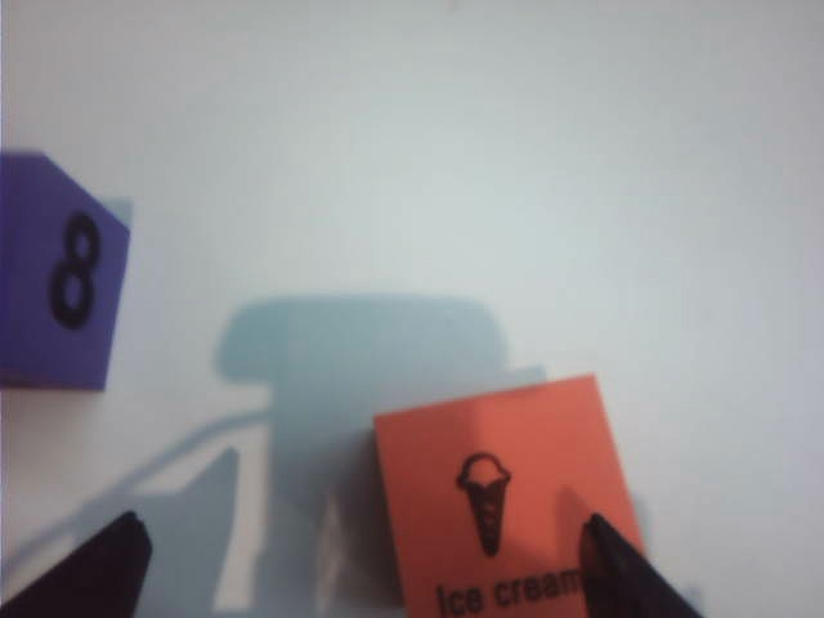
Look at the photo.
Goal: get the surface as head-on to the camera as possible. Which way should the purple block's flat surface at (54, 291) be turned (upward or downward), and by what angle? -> turn it 2° upward
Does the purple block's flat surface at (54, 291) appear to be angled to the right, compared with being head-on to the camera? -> yes
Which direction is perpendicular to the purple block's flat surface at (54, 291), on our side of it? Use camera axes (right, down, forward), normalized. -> [1.00, 0.02, 0.02]
